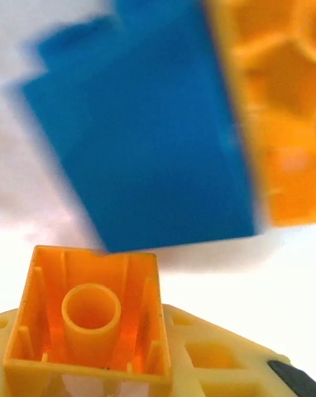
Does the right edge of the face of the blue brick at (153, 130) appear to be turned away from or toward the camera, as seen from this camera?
Toward
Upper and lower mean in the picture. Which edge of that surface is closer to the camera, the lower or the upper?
Upper
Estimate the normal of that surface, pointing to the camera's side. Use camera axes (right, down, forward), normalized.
(-0.17, 0.53, -0.83)
